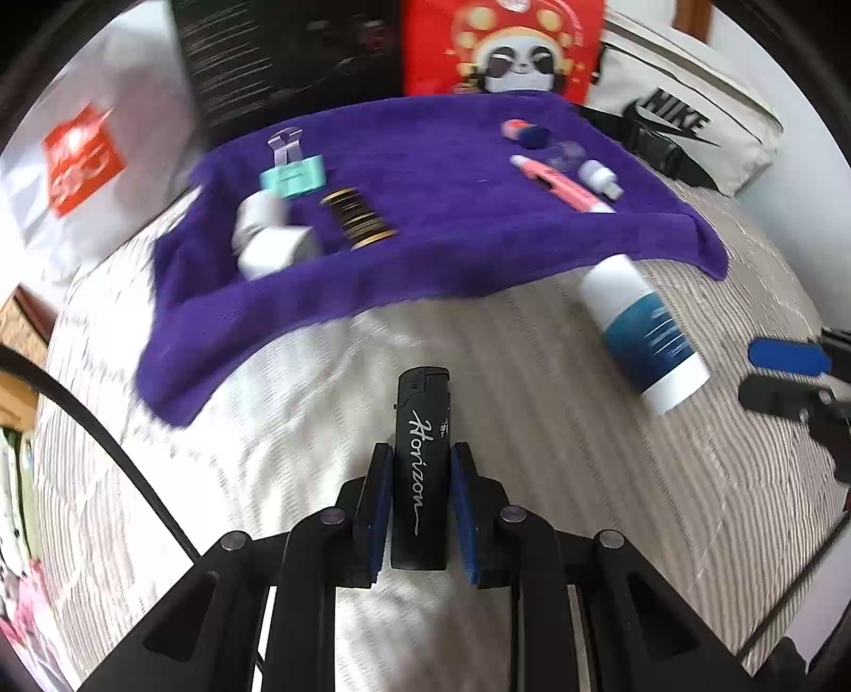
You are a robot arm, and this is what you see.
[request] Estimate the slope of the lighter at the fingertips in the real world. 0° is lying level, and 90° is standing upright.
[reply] 3 degrees
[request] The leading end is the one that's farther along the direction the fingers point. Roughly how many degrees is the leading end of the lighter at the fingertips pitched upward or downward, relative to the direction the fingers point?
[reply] 52 degrees up
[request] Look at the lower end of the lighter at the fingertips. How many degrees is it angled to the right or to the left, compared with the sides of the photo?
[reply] 2 degrees left
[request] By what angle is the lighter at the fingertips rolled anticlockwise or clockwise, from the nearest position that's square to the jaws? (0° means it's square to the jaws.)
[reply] 2 degrees clockwise
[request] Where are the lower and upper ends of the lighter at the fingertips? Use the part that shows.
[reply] 418,570 and 423,366
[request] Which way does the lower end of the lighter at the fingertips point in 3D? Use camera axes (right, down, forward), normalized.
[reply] (-0.02, 0.89, -0.45)
